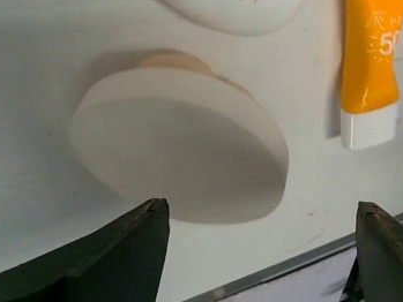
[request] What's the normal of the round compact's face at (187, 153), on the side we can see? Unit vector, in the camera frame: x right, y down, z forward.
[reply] (-0.21, 0.71, -0.67)
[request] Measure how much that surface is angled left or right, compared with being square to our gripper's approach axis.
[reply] 5 degrees left.
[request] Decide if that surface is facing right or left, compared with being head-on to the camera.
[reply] Left.
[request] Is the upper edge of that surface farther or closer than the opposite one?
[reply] Closer.
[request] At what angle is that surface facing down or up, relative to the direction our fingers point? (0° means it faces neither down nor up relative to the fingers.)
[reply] 4 degrees up.
